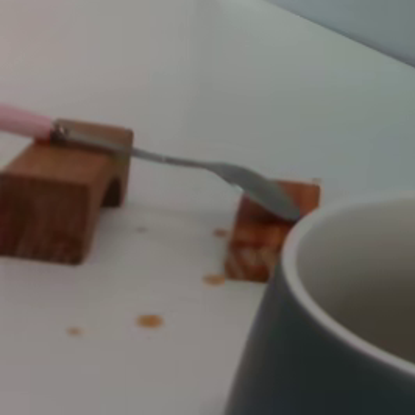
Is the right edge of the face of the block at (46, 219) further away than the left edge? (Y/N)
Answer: N
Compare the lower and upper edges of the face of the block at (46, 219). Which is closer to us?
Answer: the upper edge
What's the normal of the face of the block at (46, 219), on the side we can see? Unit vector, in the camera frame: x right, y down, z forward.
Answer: [-0.12, 0.45, -0.88]
